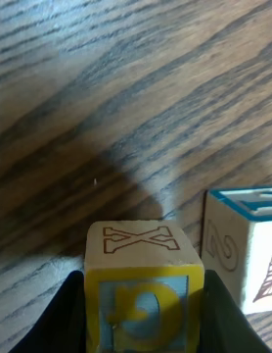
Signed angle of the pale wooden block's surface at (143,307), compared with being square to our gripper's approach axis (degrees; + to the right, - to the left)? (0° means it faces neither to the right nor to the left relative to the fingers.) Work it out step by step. Normal (right, down, forward): (0.07, 0.10, -0.99)
Fingers: (0.01, -0.44, 0.90)
Result: 5
